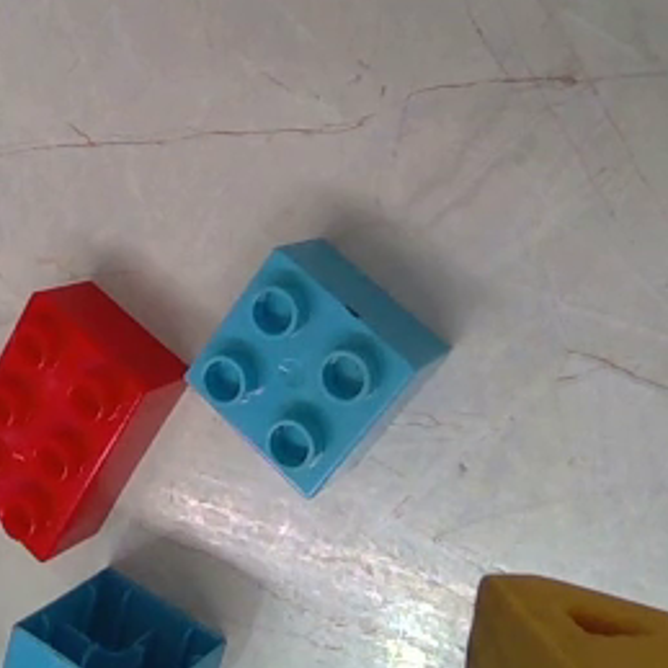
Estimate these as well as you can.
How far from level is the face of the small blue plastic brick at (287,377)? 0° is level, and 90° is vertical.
1°

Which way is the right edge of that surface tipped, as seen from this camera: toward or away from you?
toward me

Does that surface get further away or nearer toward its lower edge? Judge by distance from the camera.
further away

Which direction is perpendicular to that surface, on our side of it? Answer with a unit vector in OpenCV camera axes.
(-0.40, 0.15, -0.91)

